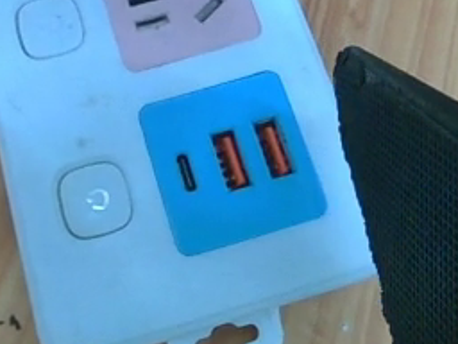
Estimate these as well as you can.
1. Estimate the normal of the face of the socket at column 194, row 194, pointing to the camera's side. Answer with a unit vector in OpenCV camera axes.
[0.11, -0.15, -0.98]
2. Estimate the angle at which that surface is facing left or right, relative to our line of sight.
Right by 4 degrees.
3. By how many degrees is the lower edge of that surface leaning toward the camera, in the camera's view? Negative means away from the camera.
7
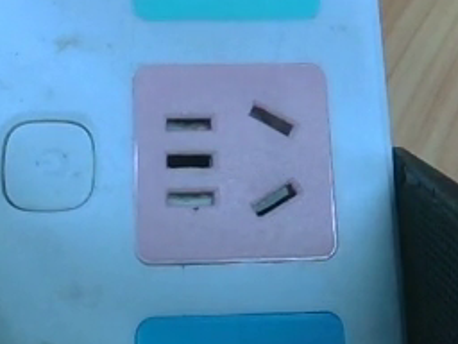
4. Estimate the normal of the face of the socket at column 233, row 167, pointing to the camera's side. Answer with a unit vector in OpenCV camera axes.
[0.14, -0.14, -0.98]
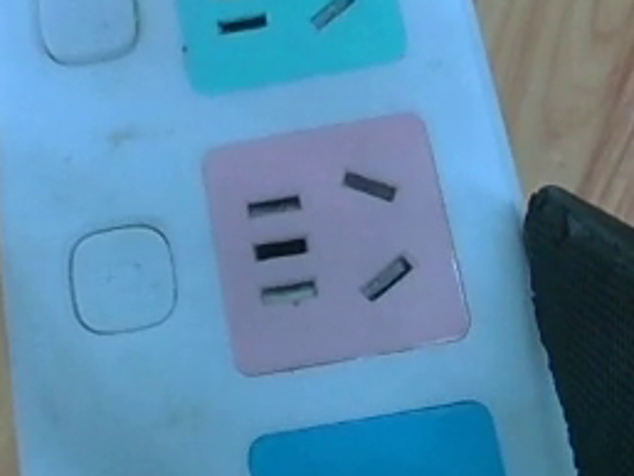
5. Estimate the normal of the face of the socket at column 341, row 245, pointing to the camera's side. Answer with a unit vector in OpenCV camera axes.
[-0.01, -0.16, -0.99]
